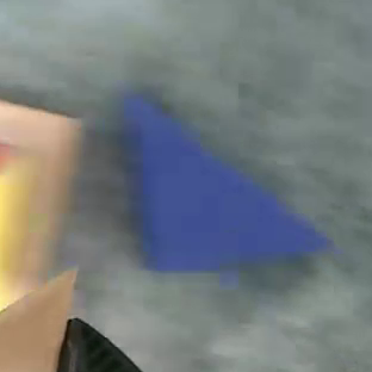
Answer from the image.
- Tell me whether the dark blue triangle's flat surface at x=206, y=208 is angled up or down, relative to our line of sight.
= Down.
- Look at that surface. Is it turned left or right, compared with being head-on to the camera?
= Right.
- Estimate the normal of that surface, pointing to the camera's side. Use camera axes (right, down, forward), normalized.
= [0.25, 0.14, -0.96]
